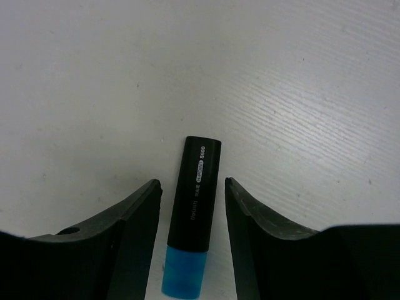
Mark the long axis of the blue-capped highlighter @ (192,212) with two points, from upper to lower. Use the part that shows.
(205,138) and (178,298)
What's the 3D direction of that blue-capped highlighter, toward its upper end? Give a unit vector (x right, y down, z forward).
(0.17, -0.98, 0.08)
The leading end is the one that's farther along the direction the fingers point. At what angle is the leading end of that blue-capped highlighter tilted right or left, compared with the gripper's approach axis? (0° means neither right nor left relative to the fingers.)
13 deg right.
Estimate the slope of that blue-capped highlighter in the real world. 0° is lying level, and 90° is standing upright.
4 deg.
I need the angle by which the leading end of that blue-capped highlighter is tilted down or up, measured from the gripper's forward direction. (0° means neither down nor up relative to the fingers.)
36 deg up.
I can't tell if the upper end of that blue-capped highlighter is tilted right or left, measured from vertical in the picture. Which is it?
Right.
